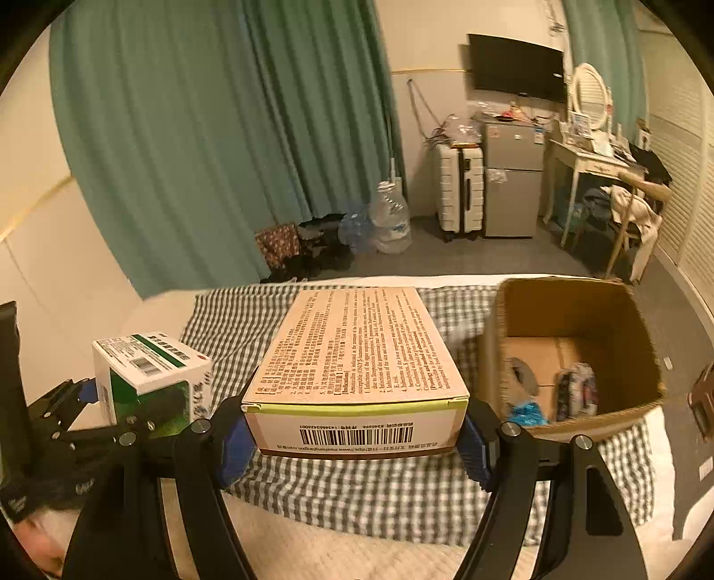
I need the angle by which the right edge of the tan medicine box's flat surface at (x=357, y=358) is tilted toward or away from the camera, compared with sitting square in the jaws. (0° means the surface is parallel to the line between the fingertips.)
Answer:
2 degrees toward.
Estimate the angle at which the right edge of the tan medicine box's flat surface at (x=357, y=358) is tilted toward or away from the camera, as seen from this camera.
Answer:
4 degrees toward.
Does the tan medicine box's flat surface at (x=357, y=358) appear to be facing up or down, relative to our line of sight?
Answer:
Up.
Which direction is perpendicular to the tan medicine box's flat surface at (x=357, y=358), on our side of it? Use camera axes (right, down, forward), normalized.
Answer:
(-0.04, -0.92, -0.39)
